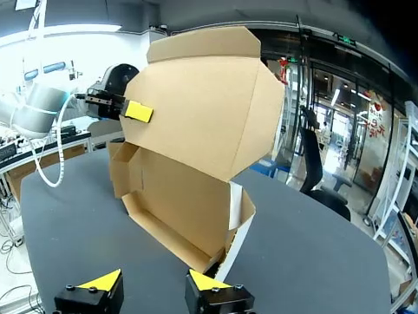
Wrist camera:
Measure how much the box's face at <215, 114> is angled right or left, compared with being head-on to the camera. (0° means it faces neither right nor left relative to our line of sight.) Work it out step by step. Normal (right, down, forward): x=-0.54, y=-0.13, z=-0.83
Result: 32 deg left
